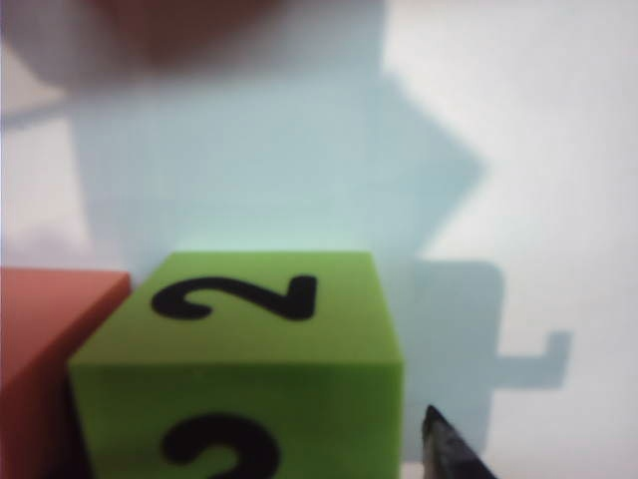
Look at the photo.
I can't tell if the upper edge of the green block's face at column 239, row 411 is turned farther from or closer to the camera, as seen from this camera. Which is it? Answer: Closer
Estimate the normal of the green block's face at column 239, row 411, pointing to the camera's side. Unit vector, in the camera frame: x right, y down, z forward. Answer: (0.00, 0.32, -0.95)
